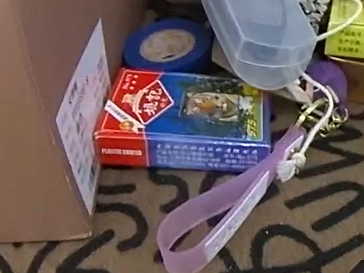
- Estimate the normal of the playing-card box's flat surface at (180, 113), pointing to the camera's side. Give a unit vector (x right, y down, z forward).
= [-0.01, -0.78, -0.63]
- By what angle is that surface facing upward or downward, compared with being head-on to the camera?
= 54 degrees up
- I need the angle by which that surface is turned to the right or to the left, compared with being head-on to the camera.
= 1 degree left
